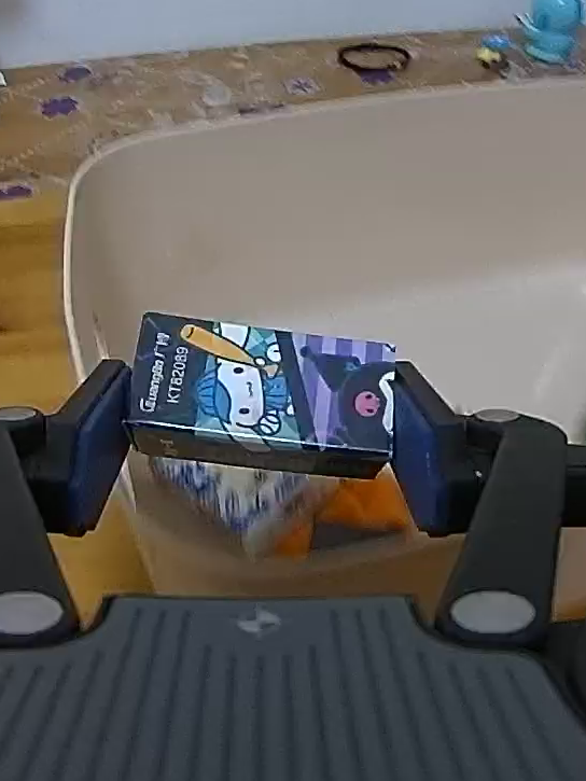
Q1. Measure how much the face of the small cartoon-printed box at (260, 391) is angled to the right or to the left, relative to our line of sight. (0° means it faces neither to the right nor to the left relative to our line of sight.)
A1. 6° right

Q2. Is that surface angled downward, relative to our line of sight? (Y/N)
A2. N

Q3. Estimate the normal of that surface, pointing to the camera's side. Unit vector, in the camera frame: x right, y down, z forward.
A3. x=0.13, y=-0.44, z=-0.89

